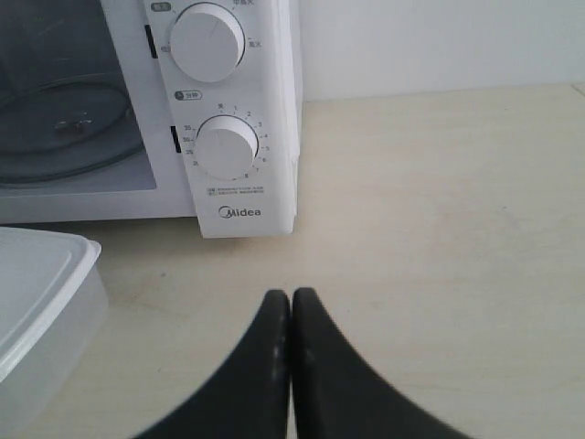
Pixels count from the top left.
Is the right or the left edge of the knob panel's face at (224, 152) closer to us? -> Right.
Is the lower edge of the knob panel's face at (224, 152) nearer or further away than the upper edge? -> Further away.
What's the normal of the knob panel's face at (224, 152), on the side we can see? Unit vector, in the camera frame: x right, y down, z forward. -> (-0.11, 0.62, -0.78)
